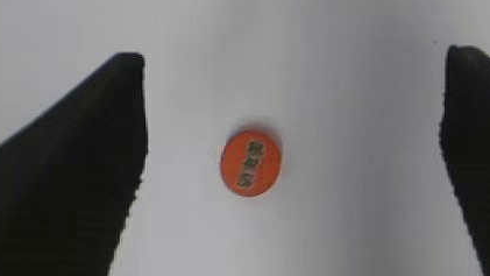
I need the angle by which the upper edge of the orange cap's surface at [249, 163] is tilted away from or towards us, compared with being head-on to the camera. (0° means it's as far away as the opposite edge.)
Towards by 2°

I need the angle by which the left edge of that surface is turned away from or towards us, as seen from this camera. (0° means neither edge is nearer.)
Towards by 3°

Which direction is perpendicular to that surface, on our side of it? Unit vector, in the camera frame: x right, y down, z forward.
(0.04, 0.00, -1.00)

